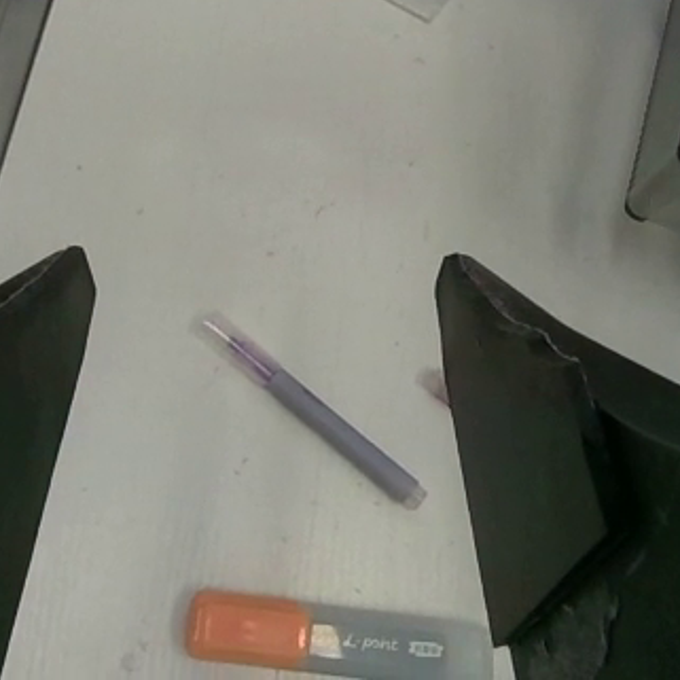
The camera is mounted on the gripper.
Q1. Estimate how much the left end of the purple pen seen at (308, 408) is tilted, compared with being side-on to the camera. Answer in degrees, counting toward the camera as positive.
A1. -5

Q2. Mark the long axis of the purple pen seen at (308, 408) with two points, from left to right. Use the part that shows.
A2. (203, 317) and (420, 503)

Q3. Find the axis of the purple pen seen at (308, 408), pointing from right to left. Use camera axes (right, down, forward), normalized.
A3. [-0.77, -0.62, 0.11]

